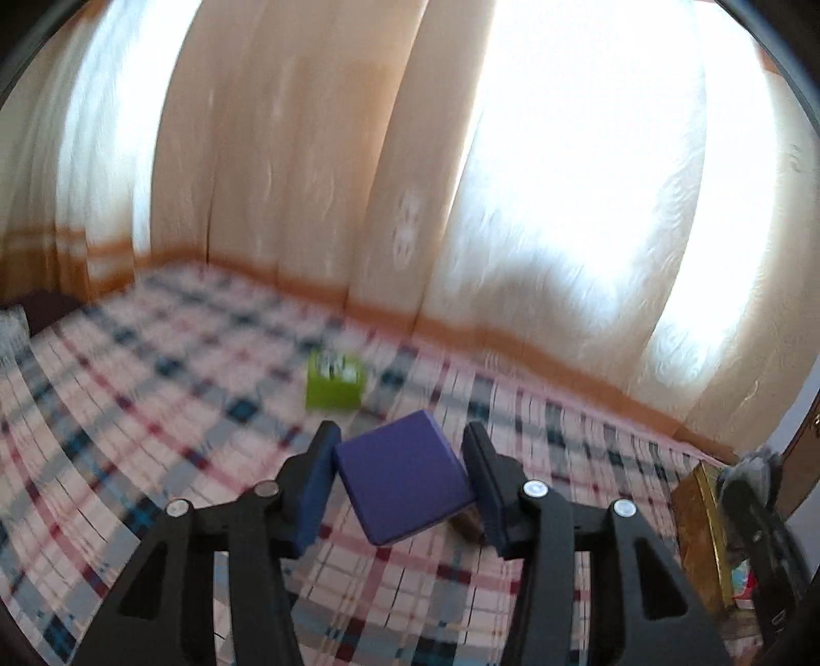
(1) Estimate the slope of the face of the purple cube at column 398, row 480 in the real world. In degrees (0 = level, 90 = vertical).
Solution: 25°.
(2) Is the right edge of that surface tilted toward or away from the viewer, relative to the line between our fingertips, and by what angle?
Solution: Toward the viewer by 3°.
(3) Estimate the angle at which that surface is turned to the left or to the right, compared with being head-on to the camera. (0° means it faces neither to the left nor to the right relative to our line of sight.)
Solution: To the left by 3°.
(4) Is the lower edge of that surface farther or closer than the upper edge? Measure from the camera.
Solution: Closer.
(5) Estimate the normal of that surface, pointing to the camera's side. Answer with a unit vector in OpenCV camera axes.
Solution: x=-0.02, y=-0.68, z=-0.73
